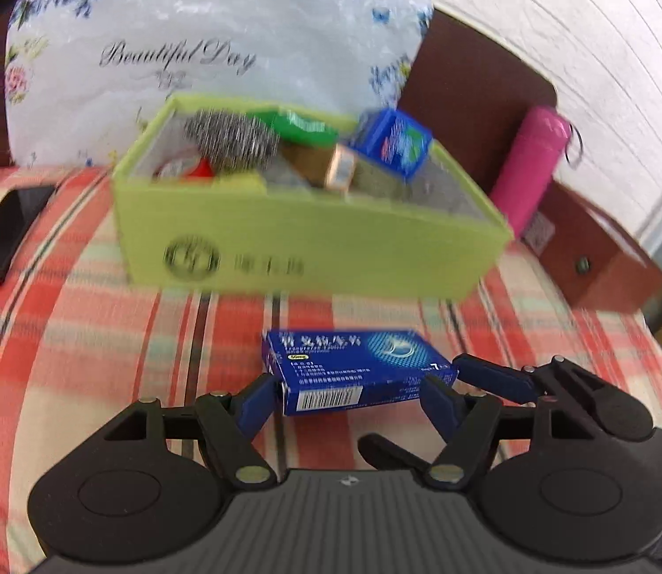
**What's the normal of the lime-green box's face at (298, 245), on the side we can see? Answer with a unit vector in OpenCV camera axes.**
[0.17, 0.77, -0.61]

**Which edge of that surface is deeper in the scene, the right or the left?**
The right edge

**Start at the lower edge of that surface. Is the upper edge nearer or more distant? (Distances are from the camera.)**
Nearer

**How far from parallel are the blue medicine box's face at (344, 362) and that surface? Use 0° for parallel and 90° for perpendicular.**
70 degrees

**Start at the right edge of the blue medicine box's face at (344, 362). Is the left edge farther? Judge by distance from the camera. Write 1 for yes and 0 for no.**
0

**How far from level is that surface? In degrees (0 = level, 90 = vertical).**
17 degrees

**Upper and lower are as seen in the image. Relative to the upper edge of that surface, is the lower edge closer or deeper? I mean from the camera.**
Closer

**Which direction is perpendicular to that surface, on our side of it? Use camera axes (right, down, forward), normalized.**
[0.20, -0.85, -0.48]

